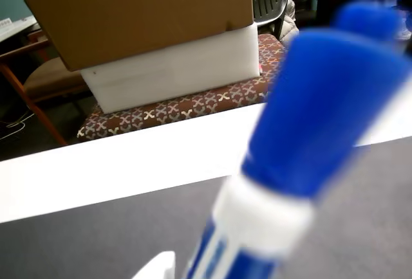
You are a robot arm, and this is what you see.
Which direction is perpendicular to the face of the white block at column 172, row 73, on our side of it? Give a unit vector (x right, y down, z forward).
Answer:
[0.08, 0.63, -0.78]
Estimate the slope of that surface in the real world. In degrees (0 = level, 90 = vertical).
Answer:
89°
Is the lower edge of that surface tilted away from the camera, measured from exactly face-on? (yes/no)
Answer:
yes
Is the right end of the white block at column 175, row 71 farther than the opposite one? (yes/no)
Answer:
no
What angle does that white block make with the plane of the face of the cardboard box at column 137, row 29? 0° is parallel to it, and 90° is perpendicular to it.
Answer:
0°
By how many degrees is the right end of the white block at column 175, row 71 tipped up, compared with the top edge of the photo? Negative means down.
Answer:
16
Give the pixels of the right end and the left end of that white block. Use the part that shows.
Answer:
column 259, row 48 and column 90, row 95
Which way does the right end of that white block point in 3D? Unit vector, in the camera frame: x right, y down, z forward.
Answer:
[0.97, -0.23, -0.08]
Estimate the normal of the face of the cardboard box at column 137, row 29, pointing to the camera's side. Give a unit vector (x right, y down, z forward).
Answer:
[0.07, 0.62, -0.78]
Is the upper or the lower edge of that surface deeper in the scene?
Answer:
lower
